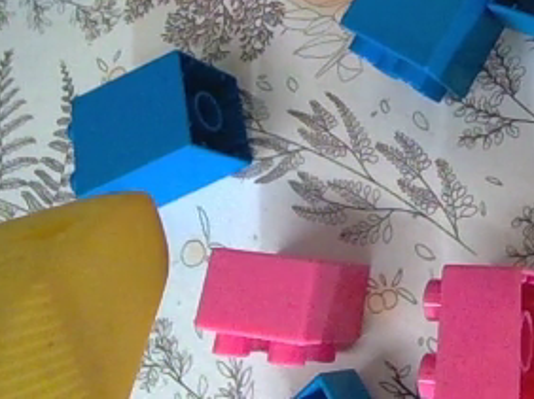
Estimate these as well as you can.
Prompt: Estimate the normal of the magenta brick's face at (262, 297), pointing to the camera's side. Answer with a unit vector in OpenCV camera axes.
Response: [-0.51, -0.19, -0.84]

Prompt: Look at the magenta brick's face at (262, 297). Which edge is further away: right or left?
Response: The left edge

